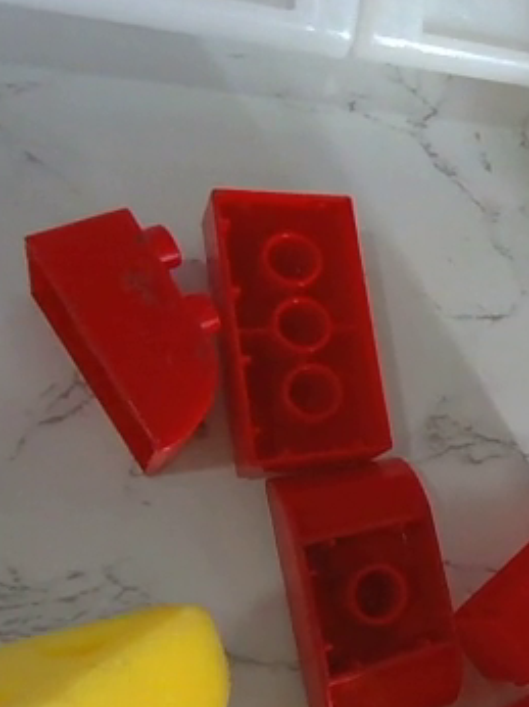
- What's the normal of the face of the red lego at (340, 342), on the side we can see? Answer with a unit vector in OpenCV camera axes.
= [0.08, -0.28, -0.96]
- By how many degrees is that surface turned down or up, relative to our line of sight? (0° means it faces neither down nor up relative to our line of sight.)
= up by 17 deg
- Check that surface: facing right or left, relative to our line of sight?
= right
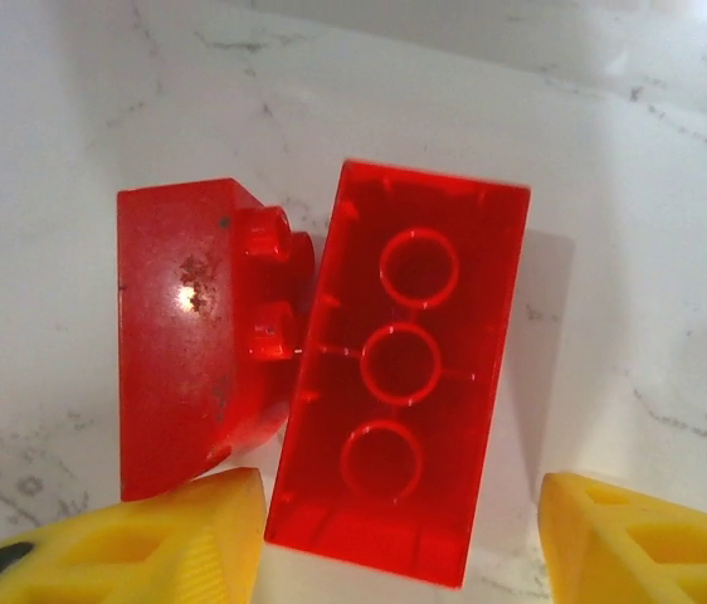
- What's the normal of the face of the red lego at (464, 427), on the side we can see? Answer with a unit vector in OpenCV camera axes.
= [-0.22, -0.13, -0.97]
